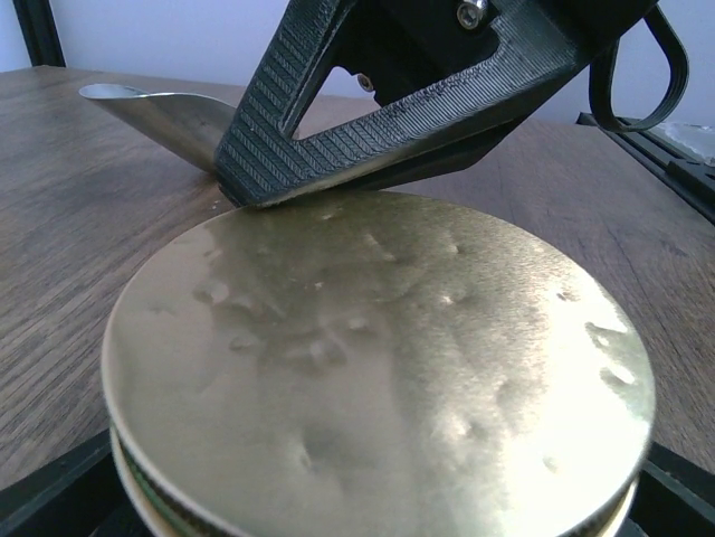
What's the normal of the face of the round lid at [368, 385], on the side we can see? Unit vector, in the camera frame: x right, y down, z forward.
[0.03, -0.78, -0.62]
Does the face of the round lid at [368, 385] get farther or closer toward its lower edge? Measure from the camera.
Closer.
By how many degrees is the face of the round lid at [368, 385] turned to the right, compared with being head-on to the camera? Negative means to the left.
3
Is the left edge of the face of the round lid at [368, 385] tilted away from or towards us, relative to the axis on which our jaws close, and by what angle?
Towards us by 3°.
